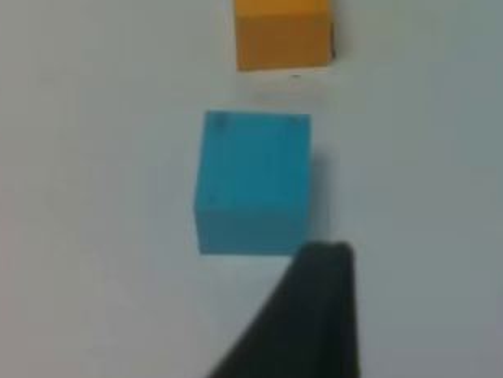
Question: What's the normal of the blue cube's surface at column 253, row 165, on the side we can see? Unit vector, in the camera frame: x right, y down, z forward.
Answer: x=-0.03, y=-0.47, z=-0.88

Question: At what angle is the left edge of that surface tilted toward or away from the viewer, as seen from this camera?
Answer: away from the viewer by 2°

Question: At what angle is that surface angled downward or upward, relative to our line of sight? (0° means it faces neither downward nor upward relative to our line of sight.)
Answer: upward by 29°

